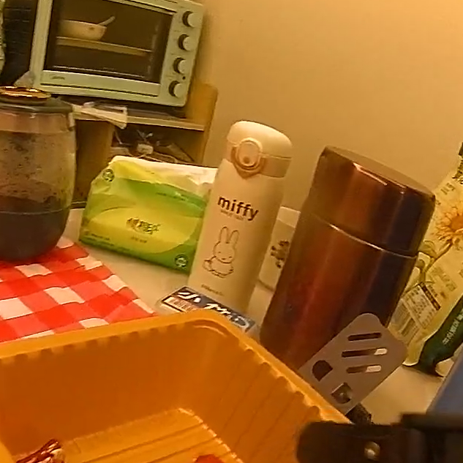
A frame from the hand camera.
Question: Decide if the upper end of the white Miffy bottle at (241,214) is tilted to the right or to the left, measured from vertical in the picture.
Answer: Right.

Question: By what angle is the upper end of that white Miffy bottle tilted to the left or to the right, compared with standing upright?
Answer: Left by 1 degree.

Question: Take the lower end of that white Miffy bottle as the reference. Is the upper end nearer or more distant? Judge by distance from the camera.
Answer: Nearer.

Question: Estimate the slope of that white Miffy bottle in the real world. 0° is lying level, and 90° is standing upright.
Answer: 89 degrees.

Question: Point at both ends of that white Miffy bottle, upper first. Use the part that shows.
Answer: (265,125) and (214,302)

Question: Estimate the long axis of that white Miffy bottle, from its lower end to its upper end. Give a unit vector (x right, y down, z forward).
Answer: (0.28, -0.91, -0.31)

